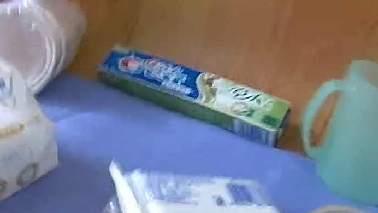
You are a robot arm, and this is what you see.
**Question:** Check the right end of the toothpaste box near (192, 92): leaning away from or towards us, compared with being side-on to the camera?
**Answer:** Towards us

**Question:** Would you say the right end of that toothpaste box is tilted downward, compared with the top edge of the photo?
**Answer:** Yes

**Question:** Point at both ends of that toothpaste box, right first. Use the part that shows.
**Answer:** (283, 127) and (100, 60)

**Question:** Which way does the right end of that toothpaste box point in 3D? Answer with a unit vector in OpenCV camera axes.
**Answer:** (0.86, 0.33, -0.38)

